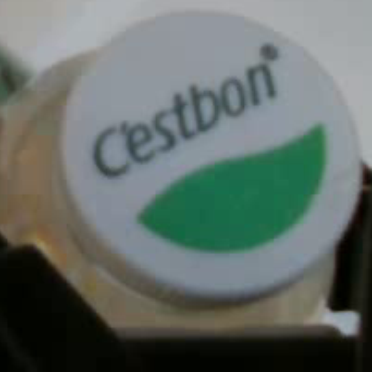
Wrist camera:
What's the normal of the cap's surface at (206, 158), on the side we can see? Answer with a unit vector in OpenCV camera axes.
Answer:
(0.20, -0.36, -0.91)
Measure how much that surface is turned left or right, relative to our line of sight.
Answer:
13° right.
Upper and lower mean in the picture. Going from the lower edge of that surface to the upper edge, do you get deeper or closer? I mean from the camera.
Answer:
Deeper.
